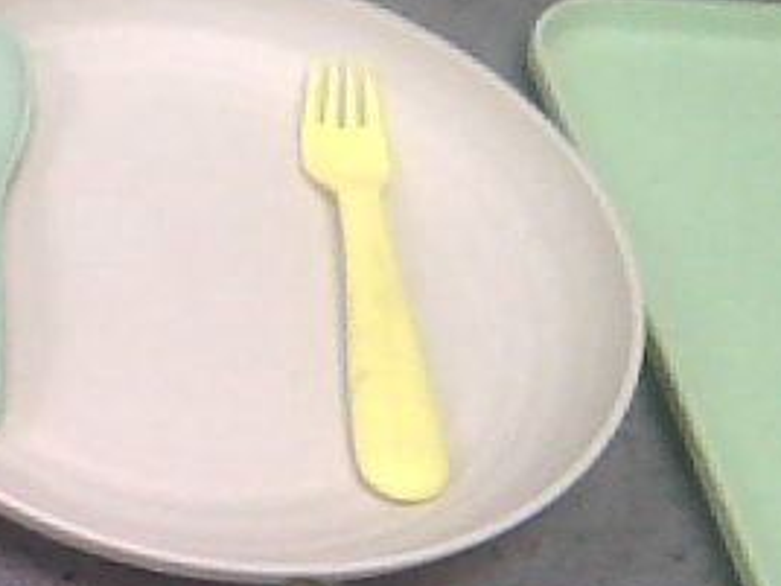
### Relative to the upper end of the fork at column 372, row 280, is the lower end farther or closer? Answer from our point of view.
Closer.

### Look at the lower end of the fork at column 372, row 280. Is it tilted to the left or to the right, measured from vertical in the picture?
To the right.

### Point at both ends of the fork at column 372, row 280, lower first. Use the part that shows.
column 416, row 501 and column 329, row 60

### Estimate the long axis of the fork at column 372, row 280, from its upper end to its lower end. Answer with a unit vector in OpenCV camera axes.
[0.14, 0.73, -0.67]

